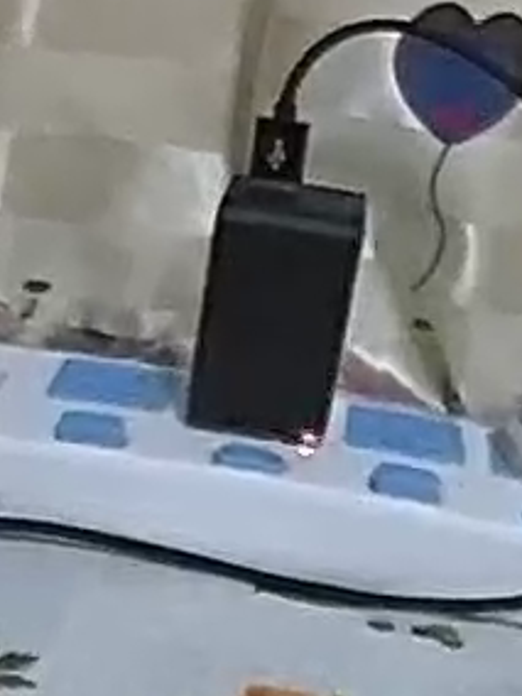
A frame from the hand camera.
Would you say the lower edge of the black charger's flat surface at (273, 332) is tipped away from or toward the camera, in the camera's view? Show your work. Normal (right, down, forward): [0.01, 0.32, -0.95]
Result: Away
